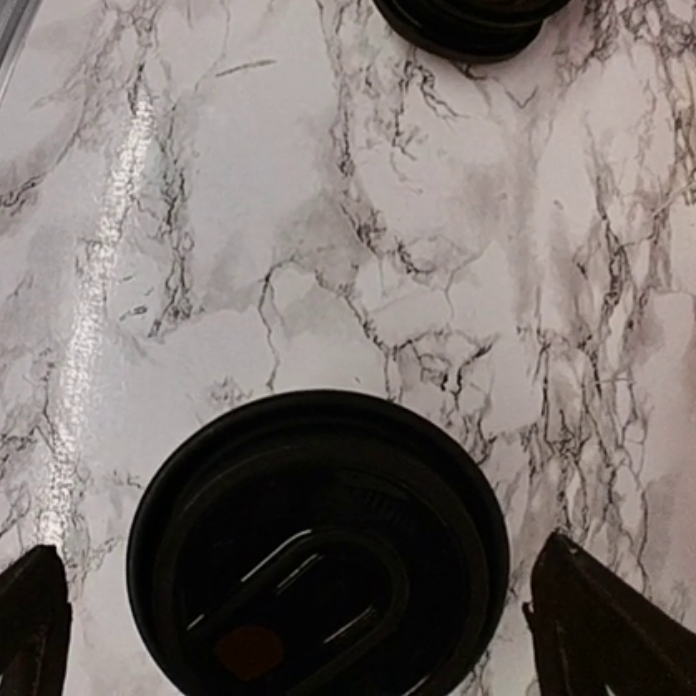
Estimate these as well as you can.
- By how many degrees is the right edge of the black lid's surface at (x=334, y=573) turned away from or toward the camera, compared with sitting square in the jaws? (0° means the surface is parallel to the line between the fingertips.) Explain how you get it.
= Normal (right, down, forward): x=0.08, y=-0.08, z=-0.99
Line between the fingertips: x=1.00, y=-0.02, z=0.09
Result: 0 degrees
